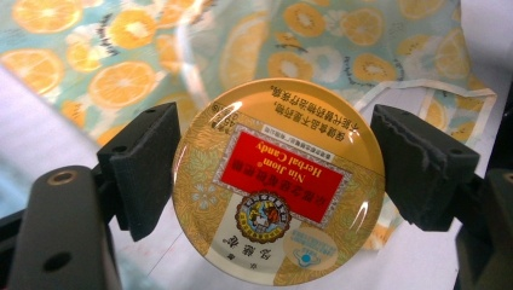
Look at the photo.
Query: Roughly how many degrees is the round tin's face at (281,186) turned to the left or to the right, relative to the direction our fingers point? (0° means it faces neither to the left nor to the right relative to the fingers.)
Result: 1° to the right
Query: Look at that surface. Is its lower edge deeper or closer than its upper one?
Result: deeper
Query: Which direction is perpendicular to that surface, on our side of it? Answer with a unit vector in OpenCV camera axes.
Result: [0.02, 0.08, -1.00]
